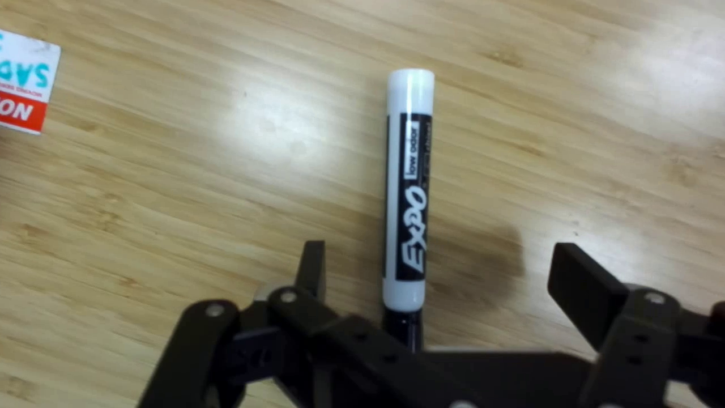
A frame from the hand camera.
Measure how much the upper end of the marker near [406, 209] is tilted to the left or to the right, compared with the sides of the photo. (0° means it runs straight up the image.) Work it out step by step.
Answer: Ends: upper [410, 68]; lower [402, 350]
Result: 2° right
